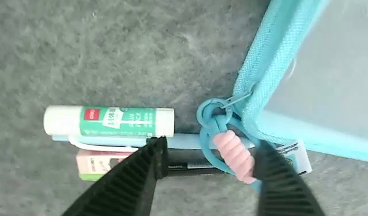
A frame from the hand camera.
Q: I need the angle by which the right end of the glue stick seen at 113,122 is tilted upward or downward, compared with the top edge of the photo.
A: down by 1 deg
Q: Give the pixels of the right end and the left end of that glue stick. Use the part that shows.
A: 173,123 and 43,121
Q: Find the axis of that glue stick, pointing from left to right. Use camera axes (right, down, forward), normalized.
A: [1.00, 0.02, 0.07]
